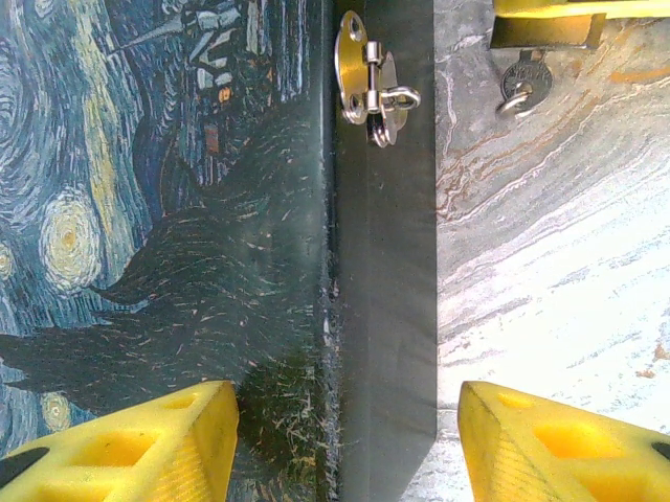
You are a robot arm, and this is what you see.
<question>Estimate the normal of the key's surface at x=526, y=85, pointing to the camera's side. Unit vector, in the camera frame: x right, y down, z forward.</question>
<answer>(-0.46, 0.10, -0.88)</answer>
